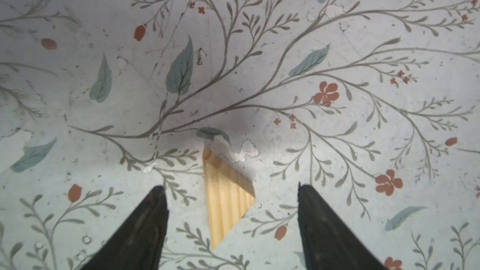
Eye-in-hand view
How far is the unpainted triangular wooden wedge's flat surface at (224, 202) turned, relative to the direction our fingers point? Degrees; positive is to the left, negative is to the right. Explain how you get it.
Normal (right, down, forward): x=0.05, y=0.39, z=-0.92
Fingers: x=-0.03, y=-0.66, z=0.75
Result: -1
